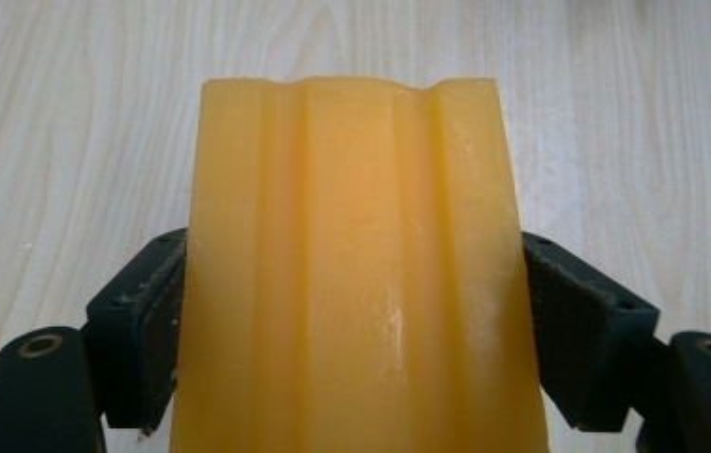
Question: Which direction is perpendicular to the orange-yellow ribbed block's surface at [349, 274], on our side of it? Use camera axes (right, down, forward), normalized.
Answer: (0.09, -0.24, -0.97)

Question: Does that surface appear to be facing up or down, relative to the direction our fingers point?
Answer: up

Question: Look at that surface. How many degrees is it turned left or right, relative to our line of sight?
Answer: 5 deg right

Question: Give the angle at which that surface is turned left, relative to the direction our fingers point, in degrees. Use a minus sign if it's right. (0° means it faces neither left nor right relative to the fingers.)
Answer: 1

